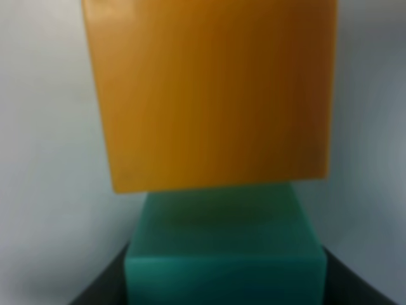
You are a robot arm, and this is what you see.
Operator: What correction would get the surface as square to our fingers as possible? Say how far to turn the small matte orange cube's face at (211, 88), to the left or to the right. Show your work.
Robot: Normal (right, down, forward): [0.07, 0.30, -0.95]
Fingers: [-0.01, -0.38, 0.93]
Result: turn it left by 4 degrees
